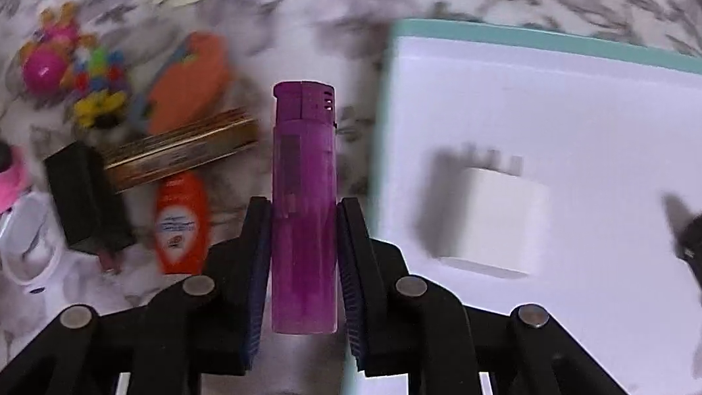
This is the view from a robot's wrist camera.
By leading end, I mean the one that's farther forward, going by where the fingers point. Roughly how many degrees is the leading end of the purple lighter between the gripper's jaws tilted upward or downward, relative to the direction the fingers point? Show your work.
Ends: upper (304, 81); lower (303, 334)
Axis, lower to upper (right, down, forward): (-0.01, -1.00, 0.00)
Fingers: (-0.12, -0.47, 0.87)
Result: up by 61°
